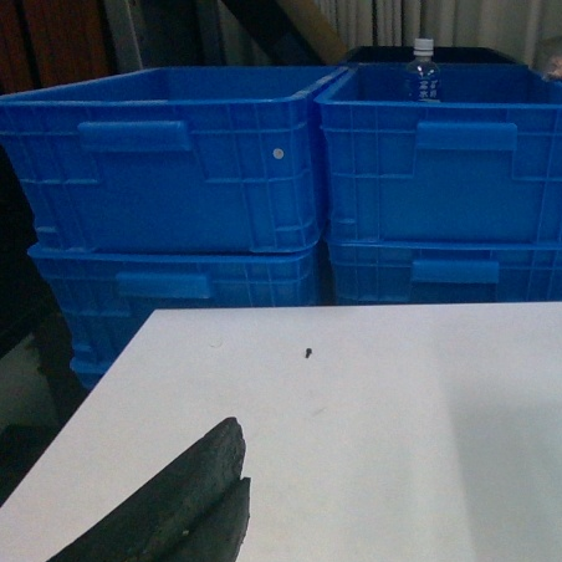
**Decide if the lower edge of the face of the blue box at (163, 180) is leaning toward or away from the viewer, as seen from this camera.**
away

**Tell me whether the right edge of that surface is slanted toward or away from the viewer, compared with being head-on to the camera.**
toward

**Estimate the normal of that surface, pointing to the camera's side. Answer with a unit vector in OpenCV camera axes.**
[-0.20, 0.49, -0.85]

